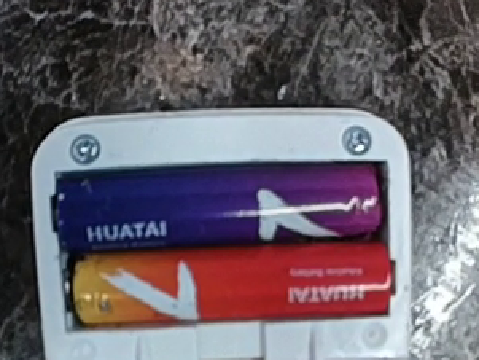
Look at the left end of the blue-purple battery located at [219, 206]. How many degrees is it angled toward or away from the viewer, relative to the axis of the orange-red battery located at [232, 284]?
2° toward
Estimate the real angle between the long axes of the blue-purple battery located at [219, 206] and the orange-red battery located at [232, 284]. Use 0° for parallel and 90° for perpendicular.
2°
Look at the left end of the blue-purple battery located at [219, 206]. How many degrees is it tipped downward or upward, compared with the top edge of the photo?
3° down
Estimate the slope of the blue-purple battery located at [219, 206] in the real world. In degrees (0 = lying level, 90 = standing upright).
3°
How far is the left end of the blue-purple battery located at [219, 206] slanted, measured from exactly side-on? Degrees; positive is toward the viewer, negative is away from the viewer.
4
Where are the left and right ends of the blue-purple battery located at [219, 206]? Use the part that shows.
[56, 219] and [382, 199]
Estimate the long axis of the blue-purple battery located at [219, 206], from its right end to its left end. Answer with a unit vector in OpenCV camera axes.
(-0.99, 0.05, -0.10)
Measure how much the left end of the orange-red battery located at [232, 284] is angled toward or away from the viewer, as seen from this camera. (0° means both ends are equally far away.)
3° toward
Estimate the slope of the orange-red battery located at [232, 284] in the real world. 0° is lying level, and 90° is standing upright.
1°
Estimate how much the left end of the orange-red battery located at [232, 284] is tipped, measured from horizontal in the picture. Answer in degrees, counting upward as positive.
-3
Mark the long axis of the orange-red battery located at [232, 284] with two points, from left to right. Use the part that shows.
[72, 293] and [392, 277]
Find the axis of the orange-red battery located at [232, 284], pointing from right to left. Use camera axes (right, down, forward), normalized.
(-1.00, 0.04, -0.06)
